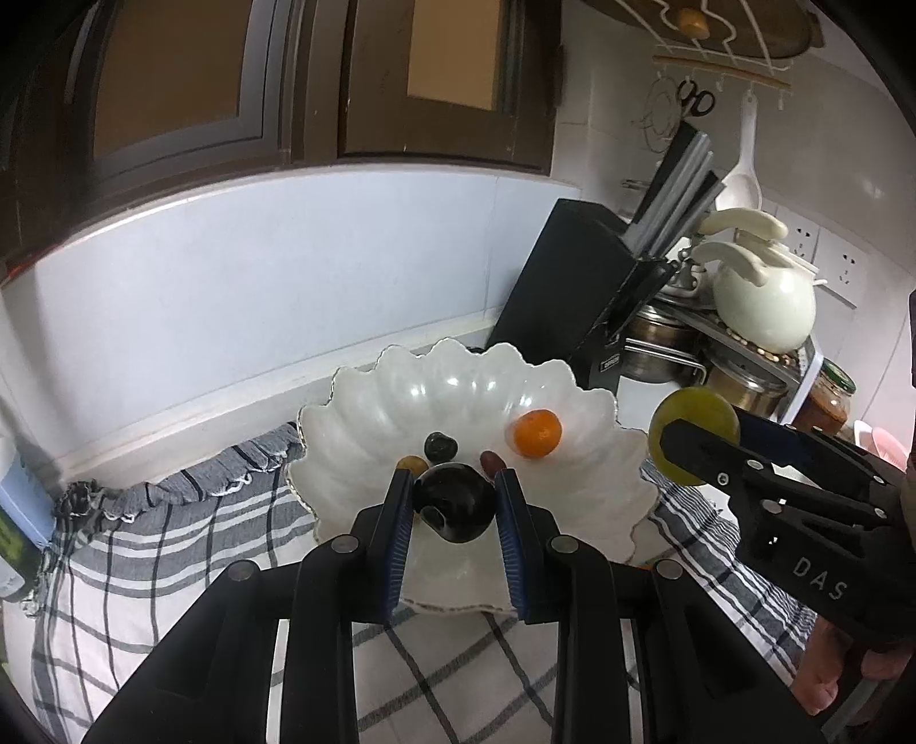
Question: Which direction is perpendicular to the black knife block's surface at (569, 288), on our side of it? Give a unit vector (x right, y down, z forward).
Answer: x=-0.80, y=0.27, z=-0.54

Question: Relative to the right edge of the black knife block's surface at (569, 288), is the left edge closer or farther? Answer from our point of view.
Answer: Farther.

